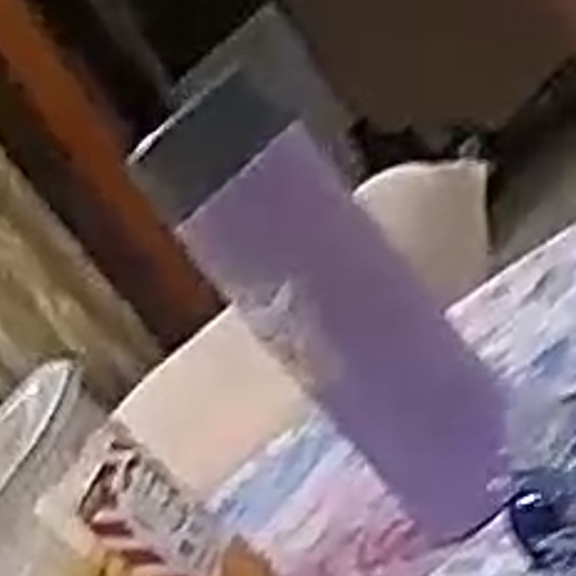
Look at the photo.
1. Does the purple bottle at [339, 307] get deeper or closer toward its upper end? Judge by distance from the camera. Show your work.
Ends: upper [188, 98]; lower [501, 510]
Axis, lower to upper (right, down, forward): [-0.62, -0.77, -0.13]
Result: closer
